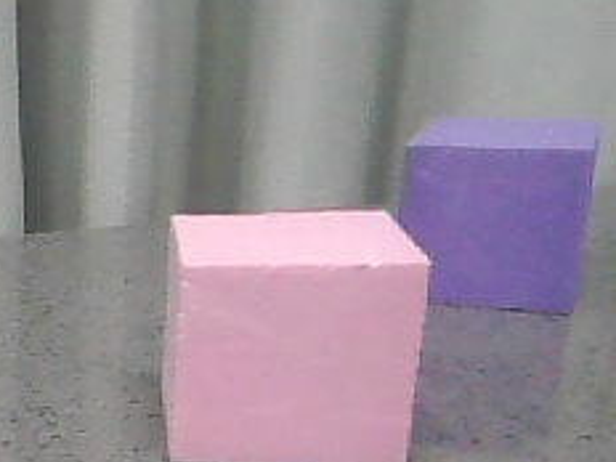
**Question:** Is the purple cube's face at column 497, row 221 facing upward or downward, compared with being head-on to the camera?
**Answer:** downward

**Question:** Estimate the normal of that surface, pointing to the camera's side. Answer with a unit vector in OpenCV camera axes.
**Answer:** [-0.21, 0.24, -0.95]

